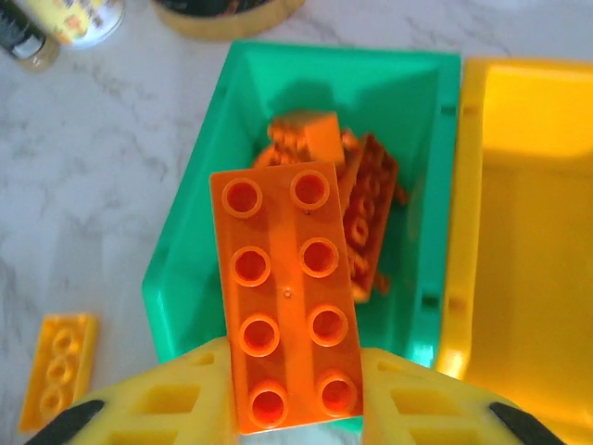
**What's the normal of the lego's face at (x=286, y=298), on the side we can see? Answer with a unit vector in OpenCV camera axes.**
x=0.01, y=-0.15, z=-0.99

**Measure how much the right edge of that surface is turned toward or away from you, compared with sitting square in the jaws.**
1 degree away from me

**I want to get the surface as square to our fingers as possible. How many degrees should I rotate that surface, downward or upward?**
turn it 33 degrees downward

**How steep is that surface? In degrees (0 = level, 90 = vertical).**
16 degrees

